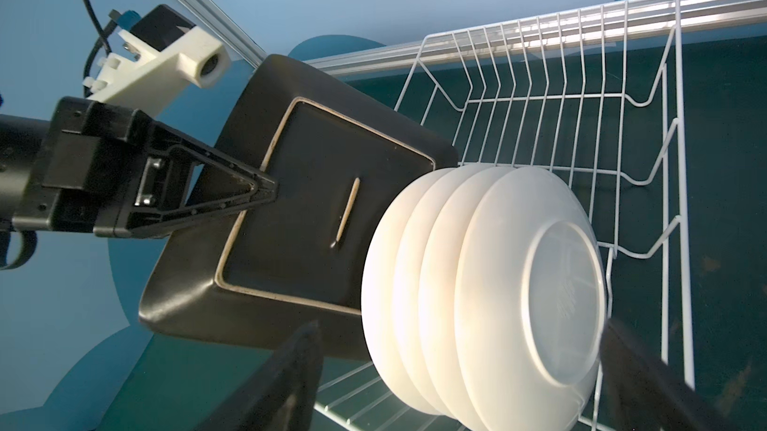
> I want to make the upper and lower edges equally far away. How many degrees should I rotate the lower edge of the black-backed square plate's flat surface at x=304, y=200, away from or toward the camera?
Turn it 6 deg away from the camera
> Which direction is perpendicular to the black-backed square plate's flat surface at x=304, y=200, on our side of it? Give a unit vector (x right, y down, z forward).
x=0.31, y=-0.06, z=-0.95
